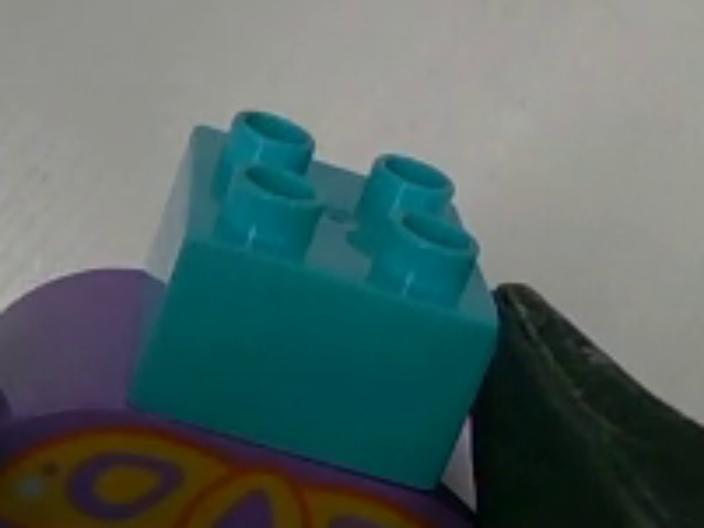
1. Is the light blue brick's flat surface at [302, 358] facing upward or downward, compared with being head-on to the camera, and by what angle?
Downward by 27 degrees
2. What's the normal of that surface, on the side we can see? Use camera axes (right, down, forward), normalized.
(0.05, 0.39, -0.92)
